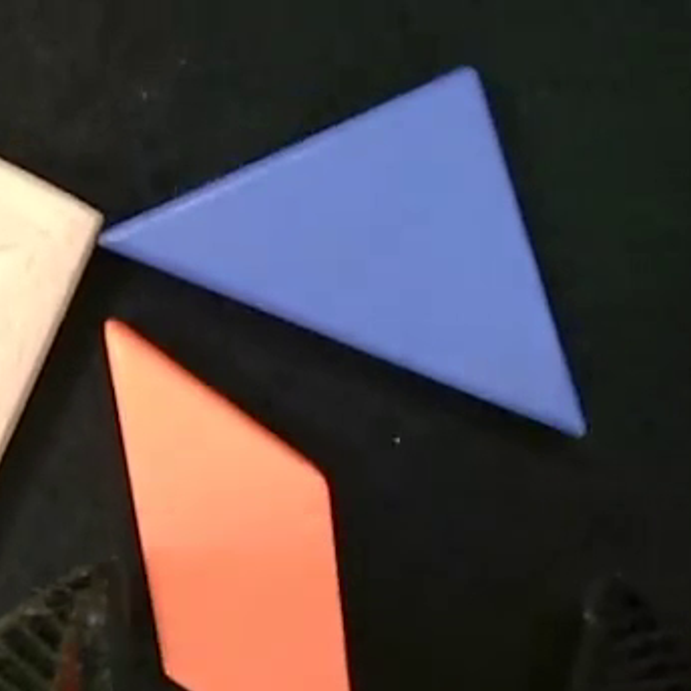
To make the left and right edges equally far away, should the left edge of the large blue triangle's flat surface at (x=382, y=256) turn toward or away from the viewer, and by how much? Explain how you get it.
Normal (right, down, forward): [0.18, 0.19, -0.96]
Result: Turn it away from the viewer by 13°.
